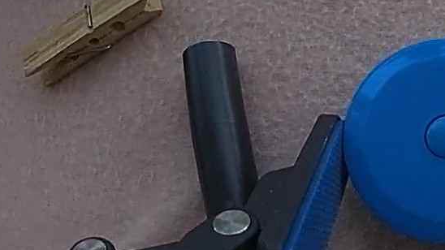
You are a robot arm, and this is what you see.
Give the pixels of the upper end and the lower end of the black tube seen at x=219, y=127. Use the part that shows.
x=208, y=41 and x=235, y=213

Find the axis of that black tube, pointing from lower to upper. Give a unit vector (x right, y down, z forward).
(-0.13, -0.95, 0.28)

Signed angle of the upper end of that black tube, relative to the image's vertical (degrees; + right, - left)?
-9

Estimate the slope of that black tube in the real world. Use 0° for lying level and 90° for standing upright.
0 degrees

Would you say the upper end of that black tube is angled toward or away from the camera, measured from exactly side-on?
away

